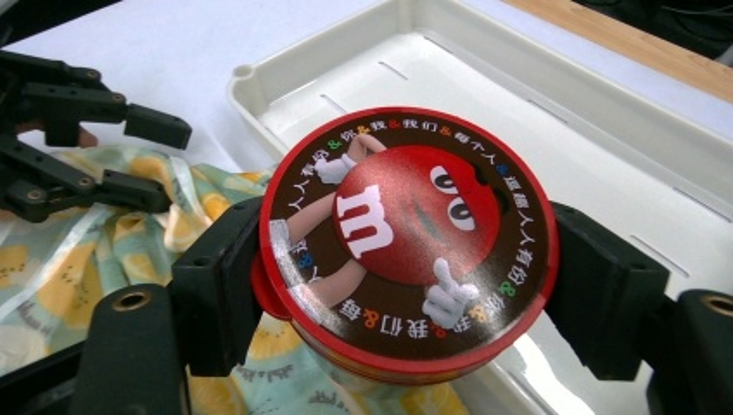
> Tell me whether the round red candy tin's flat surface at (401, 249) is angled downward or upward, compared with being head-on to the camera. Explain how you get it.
Normal (right, down, forward): [0.03, -0.49, -0.87]
Result: upward
